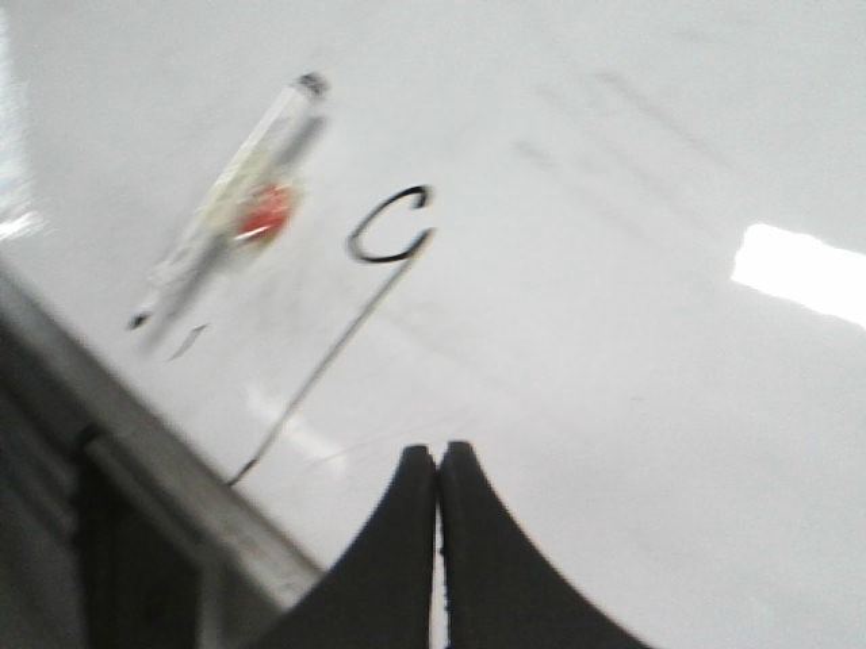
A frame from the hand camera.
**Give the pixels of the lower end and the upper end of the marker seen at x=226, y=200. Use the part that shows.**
x=133, y=329 and x=316, y=73

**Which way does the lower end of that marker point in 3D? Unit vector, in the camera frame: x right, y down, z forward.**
(-0.53, 0.84, -0.12)

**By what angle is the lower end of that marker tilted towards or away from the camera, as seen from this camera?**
towards the camera by 6 degrees

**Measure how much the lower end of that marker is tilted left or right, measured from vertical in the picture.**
left by 36 degrees

